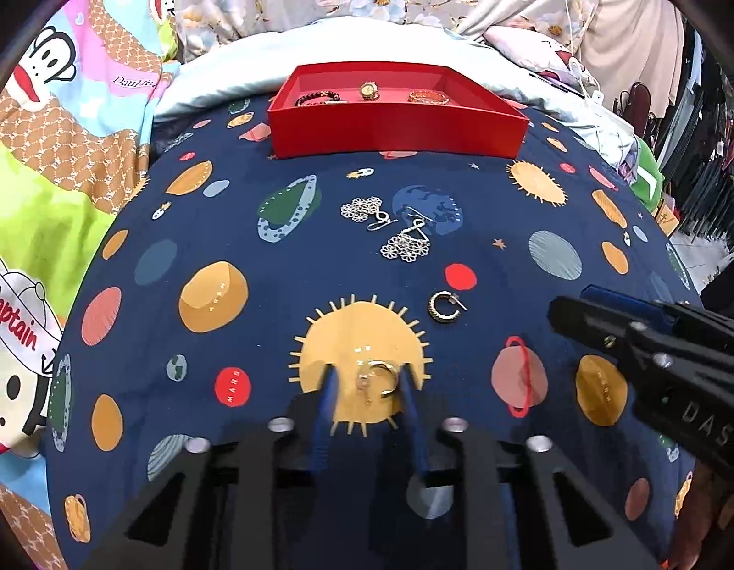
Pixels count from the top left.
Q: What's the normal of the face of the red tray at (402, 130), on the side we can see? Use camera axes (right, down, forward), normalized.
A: (0.11, 0.83, -0.54)
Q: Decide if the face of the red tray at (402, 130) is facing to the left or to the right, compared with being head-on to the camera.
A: right
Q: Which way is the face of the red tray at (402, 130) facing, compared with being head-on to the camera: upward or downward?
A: down
